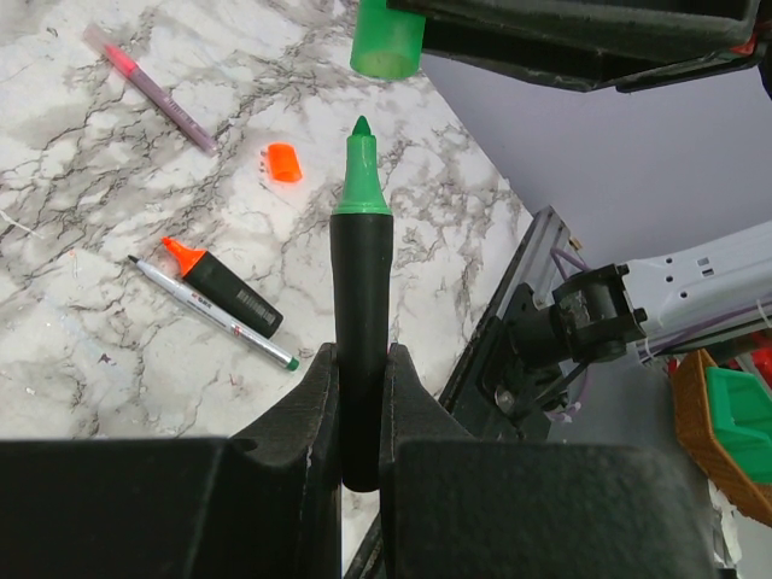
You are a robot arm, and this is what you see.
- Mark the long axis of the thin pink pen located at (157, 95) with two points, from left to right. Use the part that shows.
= (86, 28) and (216, 151)
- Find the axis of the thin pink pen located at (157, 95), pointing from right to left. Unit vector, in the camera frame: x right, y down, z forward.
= x=-0.70, y=-0.68, z=-0.24
